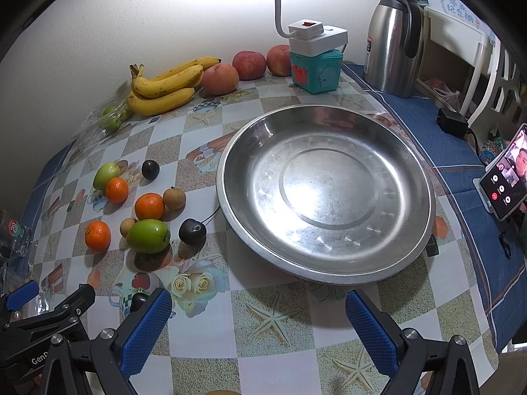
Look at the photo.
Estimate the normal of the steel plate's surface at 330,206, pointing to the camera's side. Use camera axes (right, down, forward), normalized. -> [-0.10, -0.56, -0.82]
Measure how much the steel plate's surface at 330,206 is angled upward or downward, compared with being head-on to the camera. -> 32° up
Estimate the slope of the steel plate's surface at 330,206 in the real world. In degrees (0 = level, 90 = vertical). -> 0°
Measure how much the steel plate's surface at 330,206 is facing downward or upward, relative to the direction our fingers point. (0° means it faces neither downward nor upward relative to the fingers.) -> 40° up
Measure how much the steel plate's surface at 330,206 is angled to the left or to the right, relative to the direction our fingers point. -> 10° left
